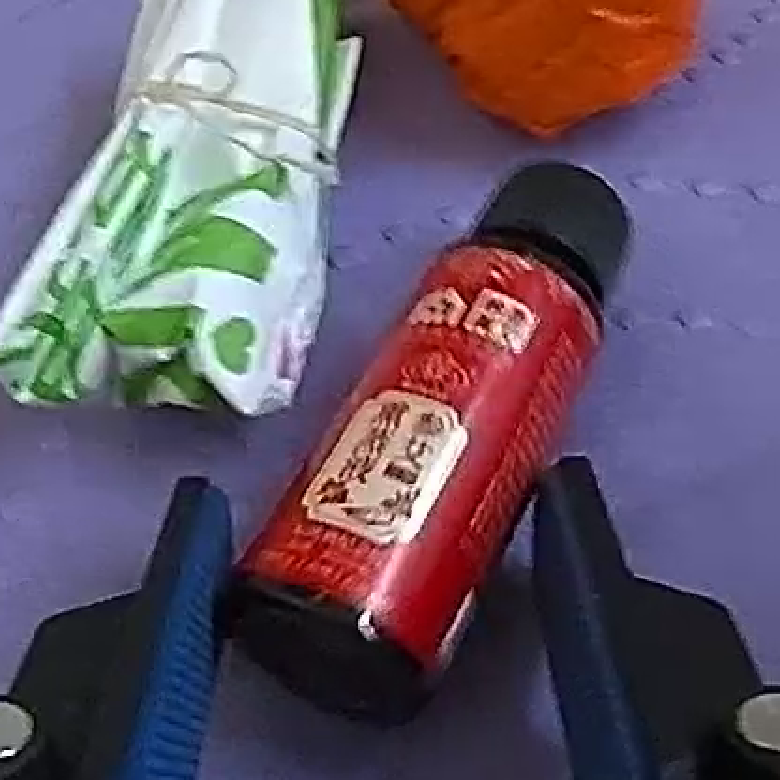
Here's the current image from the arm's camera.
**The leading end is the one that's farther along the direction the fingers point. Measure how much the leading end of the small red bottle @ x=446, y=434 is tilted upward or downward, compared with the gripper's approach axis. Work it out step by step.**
Ends: upper x=581, y=167; lower x=306, y=697
Axis, lower to upper (right, down, forward): [0.42, -0.75, 0.52]
Fingers: [-0.02, -0.40, 0.92]
Result: 32 degrees up

